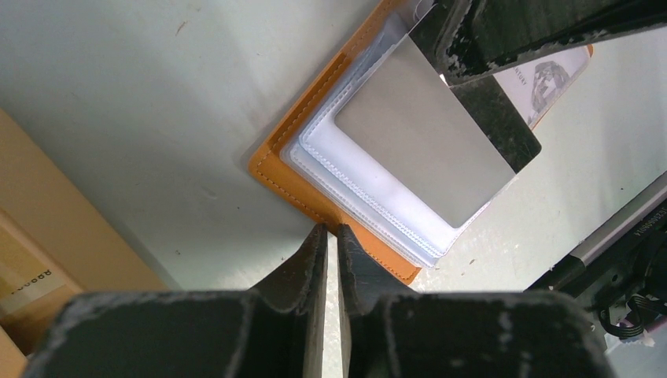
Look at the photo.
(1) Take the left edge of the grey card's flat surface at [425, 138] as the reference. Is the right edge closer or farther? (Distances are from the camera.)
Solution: Farther
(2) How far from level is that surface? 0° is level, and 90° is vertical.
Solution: 10°
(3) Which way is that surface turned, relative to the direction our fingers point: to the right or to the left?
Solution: Right
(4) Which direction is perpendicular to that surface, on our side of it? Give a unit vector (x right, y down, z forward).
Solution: x=0.22, y=0.39, z=-0.90
